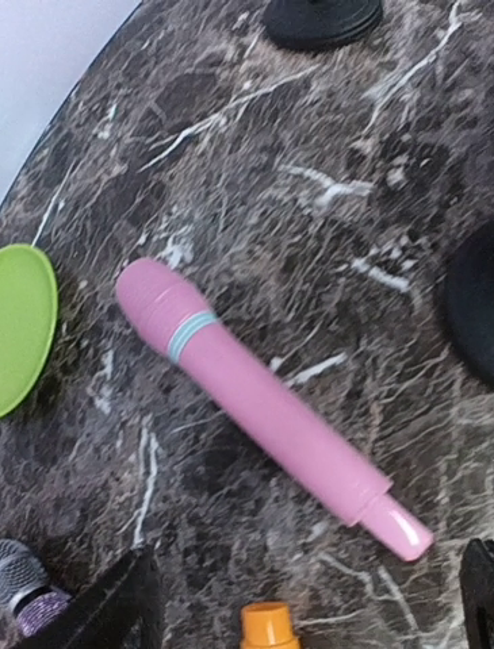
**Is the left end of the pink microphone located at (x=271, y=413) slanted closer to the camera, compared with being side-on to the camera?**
No

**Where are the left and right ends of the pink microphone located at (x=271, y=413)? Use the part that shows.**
(x=128, y=266) and (x=422, y=552)

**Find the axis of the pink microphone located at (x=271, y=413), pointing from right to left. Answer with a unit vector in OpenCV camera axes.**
[-0.68, -0.63, 0.38]

